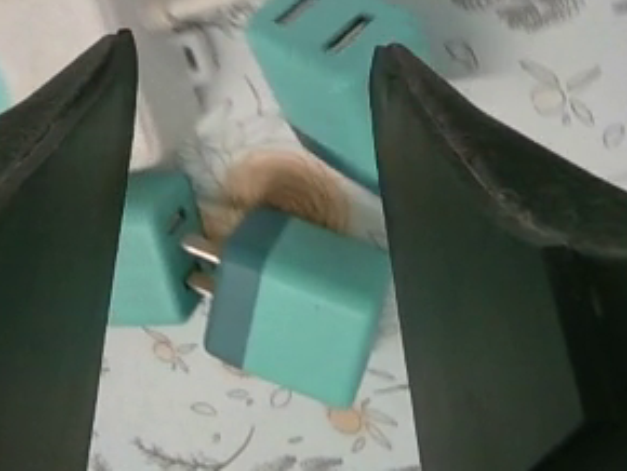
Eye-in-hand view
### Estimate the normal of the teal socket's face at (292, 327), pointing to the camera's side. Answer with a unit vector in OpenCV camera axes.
(-0.34, 0.50, -0.79)

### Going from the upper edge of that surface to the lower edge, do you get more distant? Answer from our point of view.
yes

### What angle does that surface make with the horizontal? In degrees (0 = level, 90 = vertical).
1 degree

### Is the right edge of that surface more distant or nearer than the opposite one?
nearer

